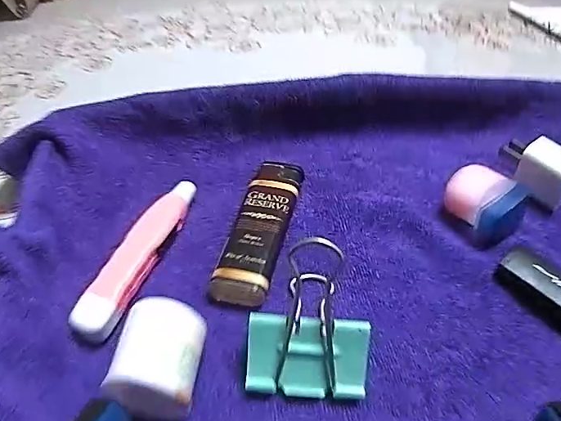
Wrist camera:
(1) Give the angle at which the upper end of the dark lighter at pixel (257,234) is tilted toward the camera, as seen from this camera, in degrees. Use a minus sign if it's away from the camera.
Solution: -42
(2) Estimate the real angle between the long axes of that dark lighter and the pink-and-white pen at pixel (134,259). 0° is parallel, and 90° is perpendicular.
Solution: 8°.
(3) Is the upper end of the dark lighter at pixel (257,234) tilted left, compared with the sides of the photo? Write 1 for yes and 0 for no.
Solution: 0
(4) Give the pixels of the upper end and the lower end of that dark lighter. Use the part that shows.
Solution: (282,160) and (232,309)
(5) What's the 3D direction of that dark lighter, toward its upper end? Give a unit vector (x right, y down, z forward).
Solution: [0.21, -0.68, 0.70]
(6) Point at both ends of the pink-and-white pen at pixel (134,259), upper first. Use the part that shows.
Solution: (190,181) and (81,338)
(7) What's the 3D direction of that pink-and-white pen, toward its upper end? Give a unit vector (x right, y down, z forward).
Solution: [0.35, -0.64, 0.69]
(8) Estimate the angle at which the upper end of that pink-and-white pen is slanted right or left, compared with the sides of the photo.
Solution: Right by 35°.
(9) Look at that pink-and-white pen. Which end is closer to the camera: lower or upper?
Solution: Lower.
